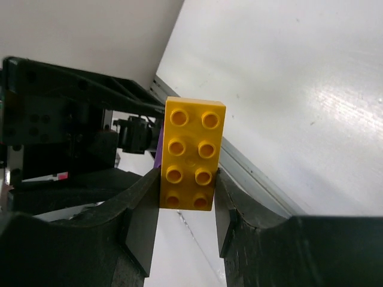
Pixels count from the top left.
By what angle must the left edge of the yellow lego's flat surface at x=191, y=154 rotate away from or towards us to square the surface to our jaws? Turn it towards us by 2°.
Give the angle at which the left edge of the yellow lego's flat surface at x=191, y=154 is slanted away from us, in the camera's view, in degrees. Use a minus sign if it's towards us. 3
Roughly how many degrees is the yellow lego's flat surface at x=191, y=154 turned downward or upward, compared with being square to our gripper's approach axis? Up by 35°.
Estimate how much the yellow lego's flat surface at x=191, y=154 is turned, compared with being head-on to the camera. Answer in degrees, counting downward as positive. 17
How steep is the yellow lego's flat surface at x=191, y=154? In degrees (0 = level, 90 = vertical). 55°.
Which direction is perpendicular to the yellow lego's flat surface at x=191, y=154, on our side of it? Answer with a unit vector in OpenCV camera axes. (-0.06, 0.26, -0.97)
